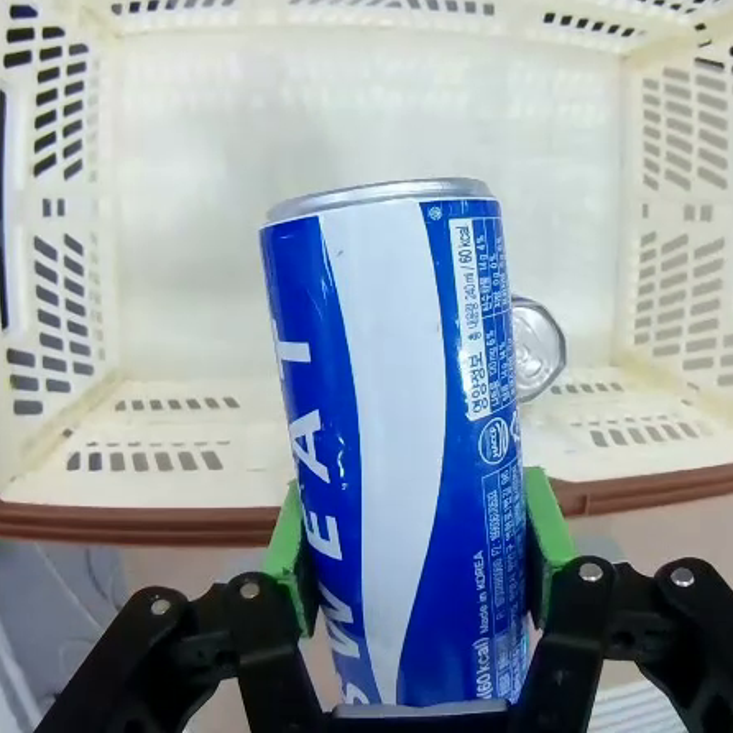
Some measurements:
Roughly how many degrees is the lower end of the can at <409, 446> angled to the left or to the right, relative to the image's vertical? 5 degrees to the right
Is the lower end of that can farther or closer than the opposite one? farther
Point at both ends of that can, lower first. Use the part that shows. <431, 708> and <385, 183>
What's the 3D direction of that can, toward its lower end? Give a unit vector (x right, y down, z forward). (0.10, 0.98, 0.16)
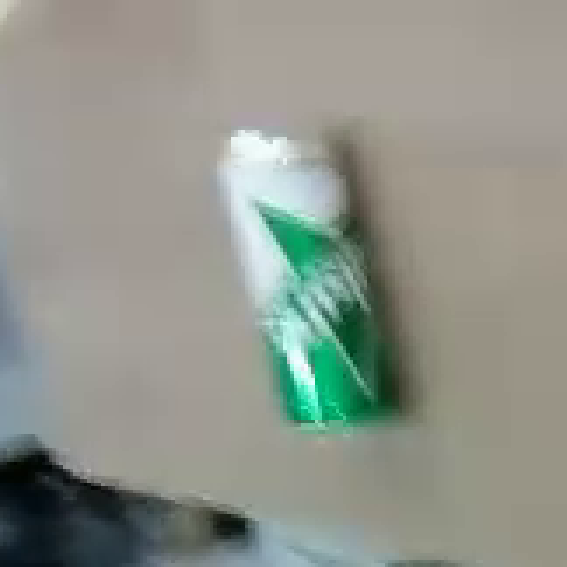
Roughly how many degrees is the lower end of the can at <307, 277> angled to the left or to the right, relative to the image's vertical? 14 degrees to the right
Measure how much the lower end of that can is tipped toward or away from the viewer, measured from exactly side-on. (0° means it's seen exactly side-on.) 0 degrees
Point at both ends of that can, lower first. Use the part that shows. <343, 429> and <270, 125>
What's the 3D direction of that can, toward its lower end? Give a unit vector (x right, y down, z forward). (0.23, 0.97, 0.00)
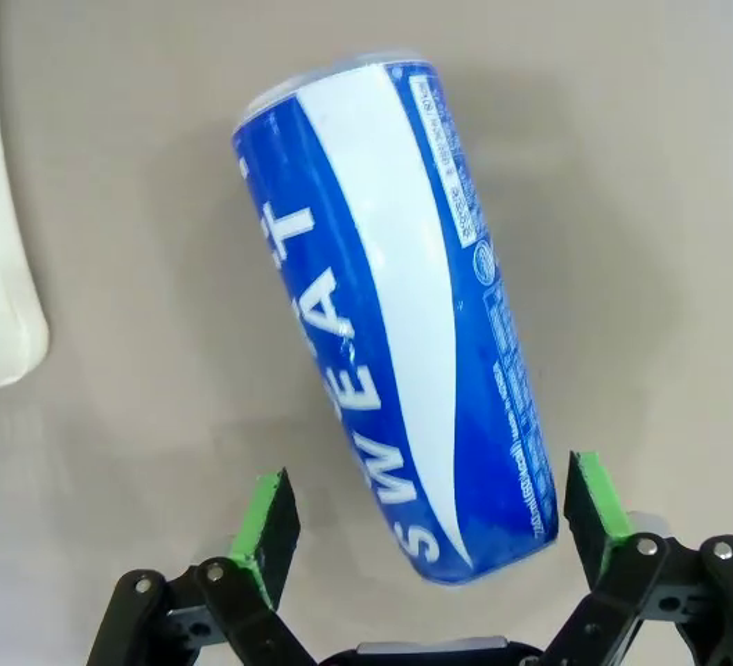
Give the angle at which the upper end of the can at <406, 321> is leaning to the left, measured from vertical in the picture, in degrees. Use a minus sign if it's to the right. 19
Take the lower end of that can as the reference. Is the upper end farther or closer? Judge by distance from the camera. closer
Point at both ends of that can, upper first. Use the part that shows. <319, 69> and <490, 574>
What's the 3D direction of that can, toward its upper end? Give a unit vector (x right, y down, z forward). (-0.33, -0.91, -0.27)
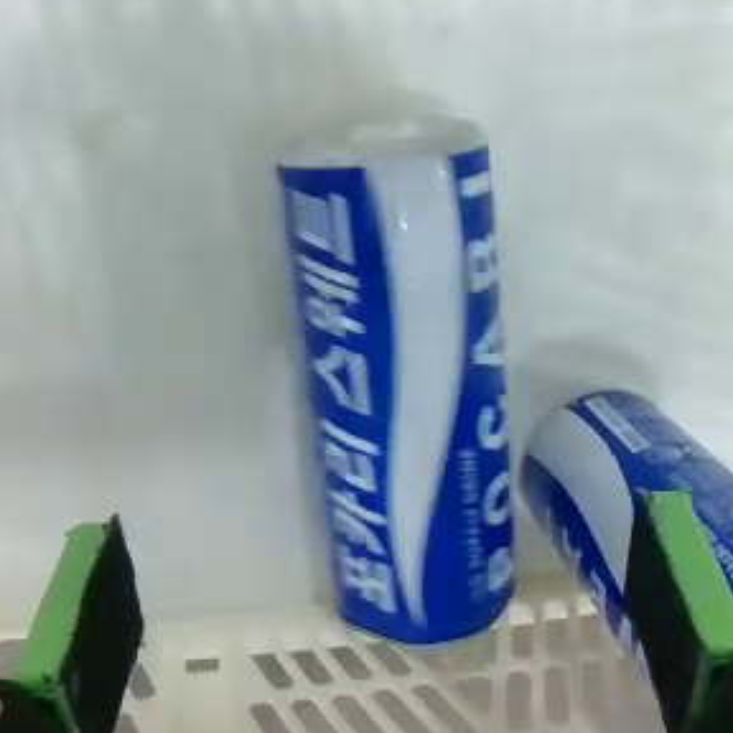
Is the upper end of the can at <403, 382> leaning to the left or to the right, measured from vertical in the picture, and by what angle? 6 degrees to the left
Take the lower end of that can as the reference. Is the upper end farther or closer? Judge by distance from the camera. closer
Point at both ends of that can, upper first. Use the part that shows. <372, 122> and <430, 643>
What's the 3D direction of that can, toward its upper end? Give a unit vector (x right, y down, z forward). (-0.12, -0.93, -0.36)
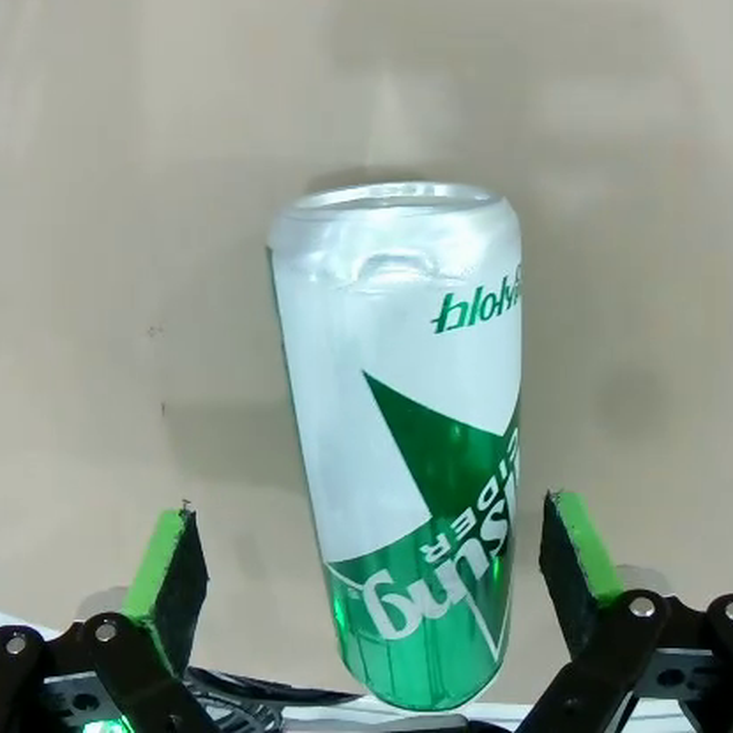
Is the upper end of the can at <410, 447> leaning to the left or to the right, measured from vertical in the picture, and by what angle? 5 degrees to the left
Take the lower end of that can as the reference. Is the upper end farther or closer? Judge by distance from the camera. closer
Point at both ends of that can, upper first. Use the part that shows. <386, 183> and <432, 710>
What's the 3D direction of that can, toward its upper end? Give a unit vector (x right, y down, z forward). (-0.10, -0.86, -0.50)
